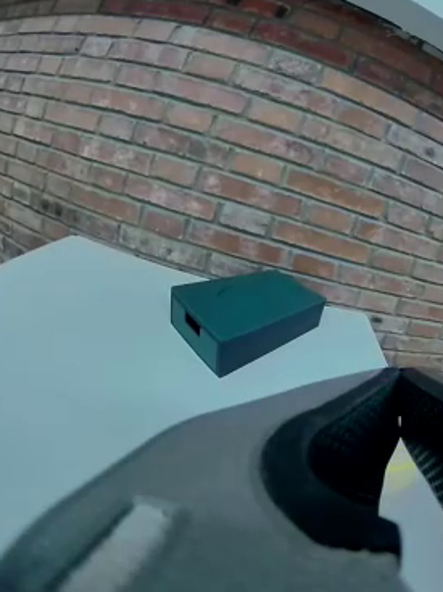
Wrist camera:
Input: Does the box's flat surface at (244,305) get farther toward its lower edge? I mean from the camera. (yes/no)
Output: No
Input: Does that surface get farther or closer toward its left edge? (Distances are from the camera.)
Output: Closer
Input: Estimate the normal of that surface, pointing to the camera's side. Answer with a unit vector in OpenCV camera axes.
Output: x=0.10, y=-0.86, z=-0.50
